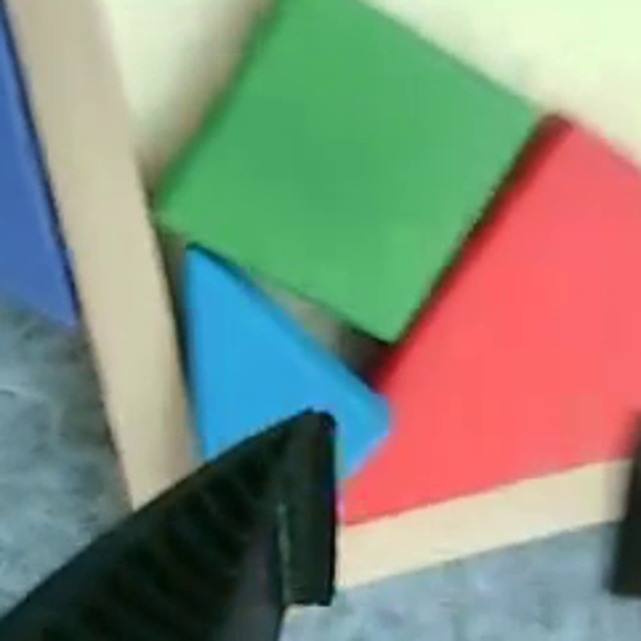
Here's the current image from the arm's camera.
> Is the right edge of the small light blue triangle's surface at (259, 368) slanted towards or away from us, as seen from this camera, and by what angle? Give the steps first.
Normal (right, down, forward): [0.10, 0.36, -0.93]
Result: away by 3 degrees
